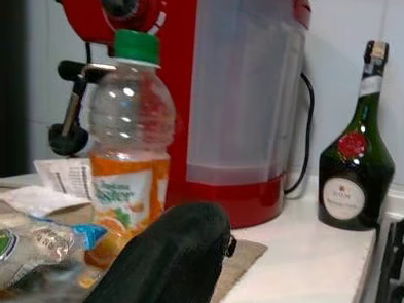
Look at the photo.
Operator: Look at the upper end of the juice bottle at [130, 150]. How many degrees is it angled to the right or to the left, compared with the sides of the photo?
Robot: 3 degrees right
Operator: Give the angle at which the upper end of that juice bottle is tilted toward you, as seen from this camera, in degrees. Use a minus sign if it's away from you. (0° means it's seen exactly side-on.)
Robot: -1
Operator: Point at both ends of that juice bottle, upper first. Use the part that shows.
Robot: [136, 31] and [125, 267]
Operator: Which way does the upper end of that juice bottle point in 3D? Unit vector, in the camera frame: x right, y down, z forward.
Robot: (0.06, -1.00, 0.03)
